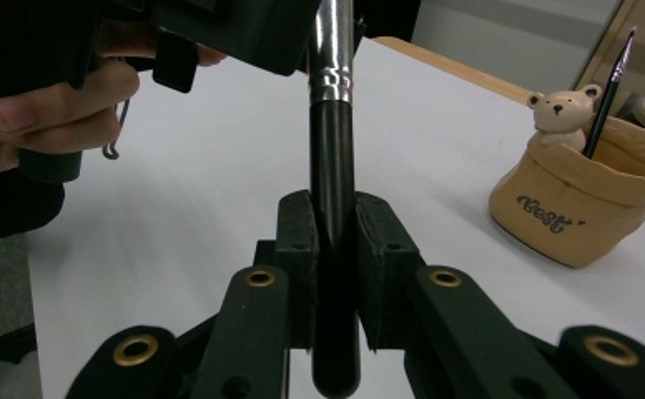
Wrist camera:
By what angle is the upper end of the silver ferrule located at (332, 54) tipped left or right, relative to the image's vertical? 3 deg right
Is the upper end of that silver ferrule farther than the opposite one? yes
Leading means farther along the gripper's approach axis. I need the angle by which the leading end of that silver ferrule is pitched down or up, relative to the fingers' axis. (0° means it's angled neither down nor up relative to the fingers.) 66 deg up
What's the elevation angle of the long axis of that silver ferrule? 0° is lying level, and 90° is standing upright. 42 deg
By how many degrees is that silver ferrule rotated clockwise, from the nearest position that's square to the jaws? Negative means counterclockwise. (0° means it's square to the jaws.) 4
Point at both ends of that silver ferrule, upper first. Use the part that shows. (335, 0) and (329, 104)
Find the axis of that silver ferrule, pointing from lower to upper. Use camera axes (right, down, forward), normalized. (0.06, -0.99, 0.11)
